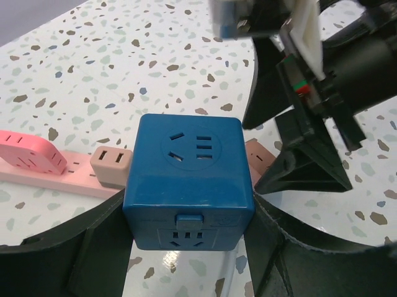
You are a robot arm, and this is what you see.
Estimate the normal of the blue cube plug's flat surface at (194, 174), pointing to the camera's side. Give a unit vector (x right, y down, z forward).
(0.06, -0.65, -0.76)
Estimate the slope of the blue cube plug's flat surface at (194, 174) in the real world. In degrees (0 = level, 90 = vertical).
10°
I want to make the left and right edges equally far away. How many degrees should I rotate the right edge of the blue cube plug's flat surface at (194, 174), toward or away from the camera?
turn it 3° toward the camera
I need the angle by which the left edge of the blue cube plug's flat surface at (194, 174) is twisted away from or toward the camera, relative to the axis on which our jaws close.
3° toward the camera
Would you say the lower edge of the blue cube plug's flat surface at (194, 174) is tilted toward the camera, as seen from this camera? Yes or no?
yes
